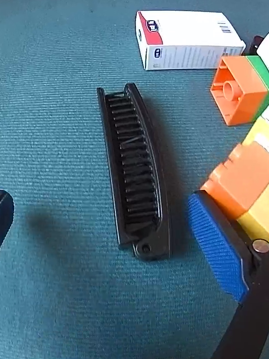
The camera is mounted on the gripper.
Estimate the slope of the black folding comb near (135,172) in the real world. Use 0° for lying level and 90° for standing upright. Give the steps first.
Ends: upper (121,83); lower (147,262)
Axis, lower to upper (right, down, forward): [-0.13, -0.92, 0.38]
Up: [0.02, -0.41, -0.91]
Result: 2°
